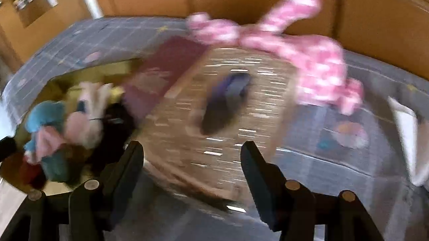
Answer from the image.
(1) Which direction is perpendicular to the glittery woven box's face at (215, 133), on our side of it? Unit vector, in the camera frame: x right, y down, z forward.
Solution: x=-0.08, y=-0.55, z=-0.83
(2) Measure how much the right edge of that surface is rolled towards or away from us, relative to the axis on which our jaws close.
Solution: 10 degrees towards
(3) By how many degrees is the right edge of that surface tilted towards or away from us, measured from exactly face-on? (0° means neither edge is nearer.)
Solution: 5 degrees towards
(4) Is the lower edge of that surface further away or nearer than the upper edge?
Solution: nearer
